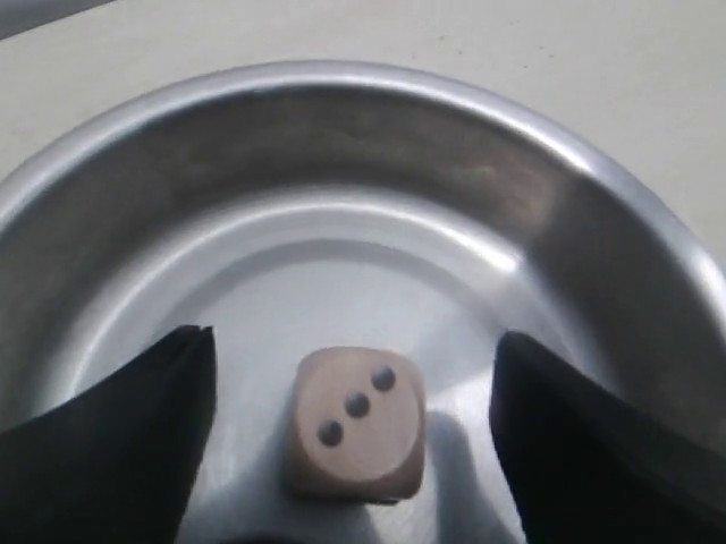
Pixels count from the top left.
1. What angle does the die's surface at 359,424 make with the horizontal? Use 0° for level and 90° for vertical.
6°
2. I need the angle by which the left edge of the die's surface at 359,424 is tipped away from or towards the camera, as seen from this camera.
6° towards the camera
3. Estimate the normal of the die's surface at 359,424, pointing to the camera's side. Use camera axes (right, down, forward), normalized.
x=0.12, y=-0.36, z=-0.93
